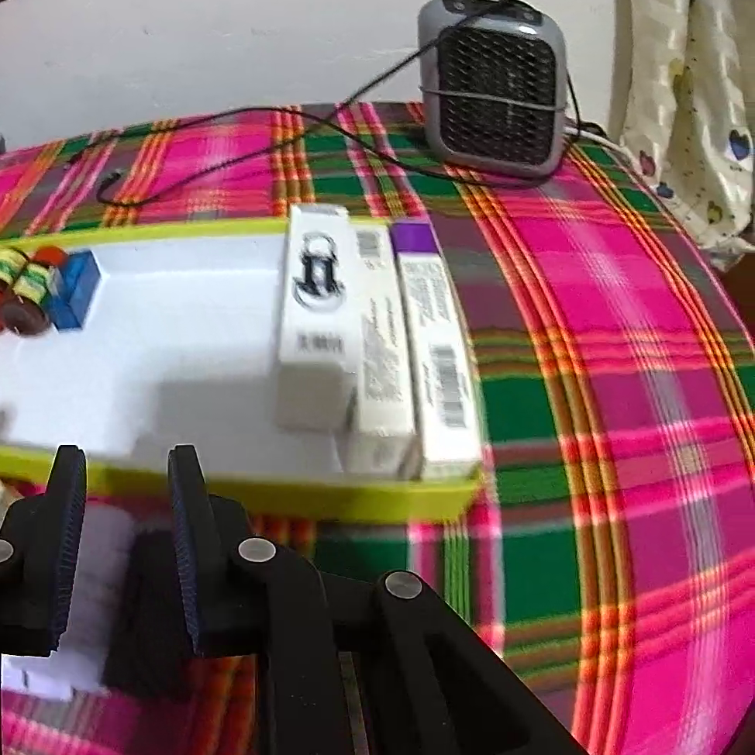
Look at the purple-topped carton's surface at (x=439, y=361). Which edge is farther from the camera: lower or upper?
Upper
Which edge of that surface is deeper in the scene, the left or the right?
Right
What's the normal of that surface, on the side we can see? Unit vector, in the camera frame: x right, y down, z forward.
[0.10, -0.62, -0.78]
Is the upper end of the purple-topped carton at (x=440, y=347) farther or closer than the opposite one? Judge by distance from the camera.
Farther
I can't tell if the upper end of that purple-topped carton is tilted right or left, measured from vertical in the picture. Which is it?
Left
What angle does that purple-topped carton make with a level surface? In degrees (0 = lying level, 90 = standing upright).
0°
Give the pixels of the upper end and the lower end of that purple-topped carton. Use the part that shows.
(x=410, y=219) and (x=456, y=479)
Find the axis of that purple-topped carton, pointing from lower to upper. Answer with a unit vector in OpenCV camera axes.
[-0.05, -0.79, 0.61]
